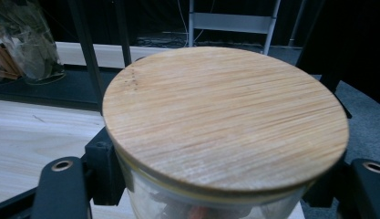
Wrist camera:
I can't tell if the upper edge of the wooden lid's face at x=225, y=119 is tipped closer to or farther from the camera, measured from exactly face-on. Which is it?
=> farther
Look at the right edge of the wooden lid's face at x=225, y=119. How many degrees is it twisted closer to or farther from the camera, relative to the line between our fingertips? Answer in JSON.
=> {"direction": "farther", "degrees": 2}
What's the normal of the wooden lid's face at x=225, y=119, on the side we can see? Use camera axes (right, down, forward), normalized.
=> (0.05, -0.74, -0.67)
